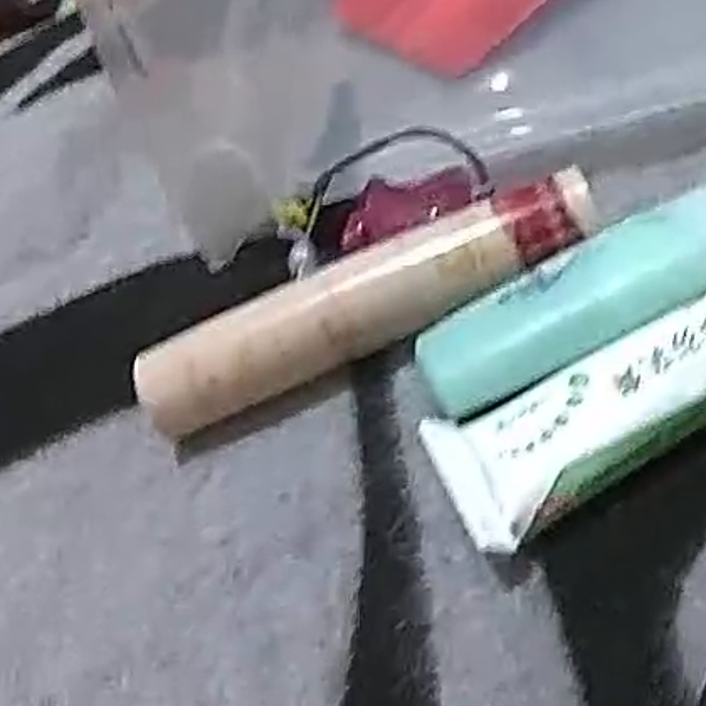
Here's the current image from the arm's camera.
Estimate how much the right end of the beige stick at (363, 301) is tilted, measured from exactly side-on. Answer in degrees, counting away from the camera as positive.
-8
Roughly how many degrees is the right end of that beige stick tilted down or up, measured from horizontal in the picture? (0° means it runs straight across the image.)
27 degrees up
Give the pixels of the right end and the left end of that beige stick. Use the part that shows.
(592, 193) and (143, 418)
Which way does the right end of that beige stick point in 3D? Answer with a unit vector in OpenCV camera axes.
x=0.89, y=-0.43, z=-0.16
